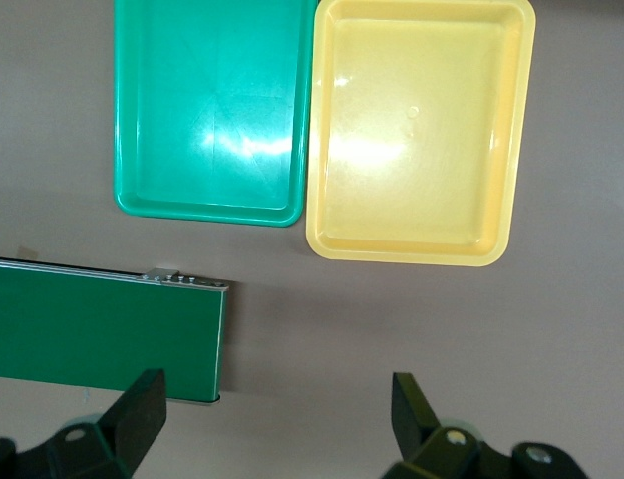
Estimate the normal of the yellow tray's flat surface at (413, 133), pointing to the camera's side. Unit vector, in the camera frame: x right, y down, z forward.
x=-0.03, y=0.14, z=-0.99

